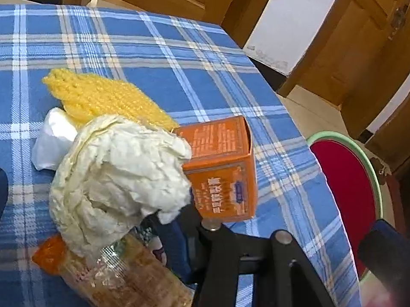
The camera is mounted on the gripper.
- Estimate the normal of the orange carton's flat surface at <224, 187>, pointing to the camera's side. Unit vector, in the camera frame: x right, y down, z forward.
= x=0.04, y=0.47, z=-0.88
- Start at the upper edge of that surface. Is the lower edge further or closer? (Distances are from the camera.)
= further
